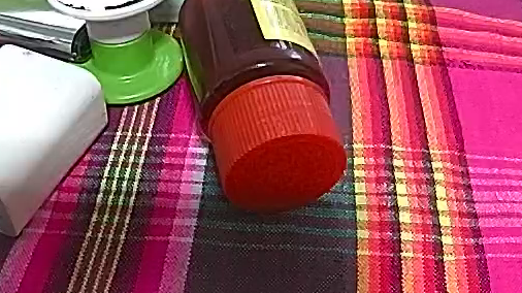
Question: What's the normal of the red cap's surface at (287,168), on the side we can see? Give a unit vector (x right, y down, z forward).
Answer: (0.20, 0.70, -0.68)

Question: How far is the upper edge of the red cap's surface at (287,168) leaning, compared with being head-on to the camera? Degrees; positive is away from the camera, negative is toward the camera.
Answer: -48

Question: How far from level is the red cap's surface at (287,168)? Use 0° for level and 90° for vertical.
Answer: 88°.

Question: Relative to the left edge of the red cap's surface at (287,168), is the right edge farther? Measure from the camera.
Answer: Yes.

